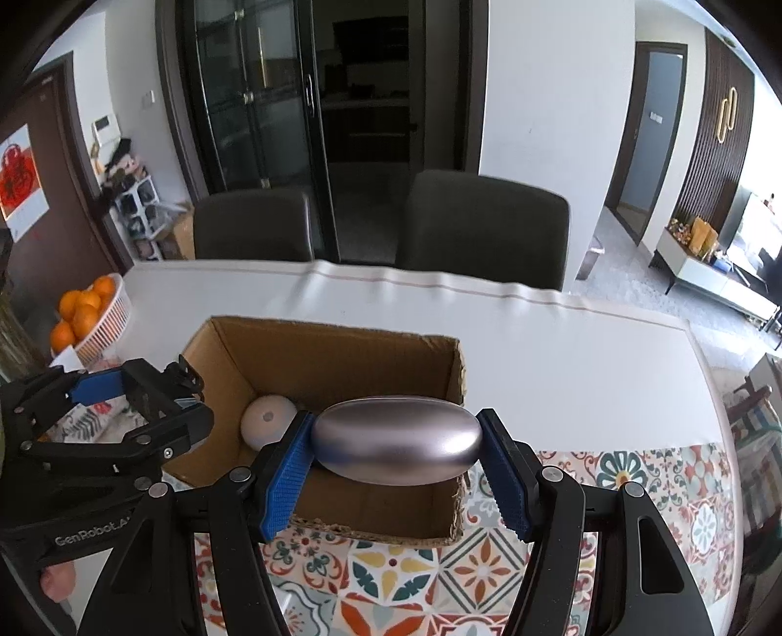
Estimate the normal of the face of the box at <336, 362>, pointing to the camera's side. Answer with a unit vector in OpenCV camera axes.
[-0.16, 0.68, -0.72]
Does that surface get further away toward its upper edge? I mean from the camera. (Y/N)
N
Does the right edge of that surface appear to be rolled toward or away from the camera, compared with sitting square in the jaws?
Toward the camera
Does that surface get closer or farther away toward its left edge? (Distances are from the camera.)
Farther away
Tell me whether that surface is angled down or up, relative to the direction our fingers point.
Down
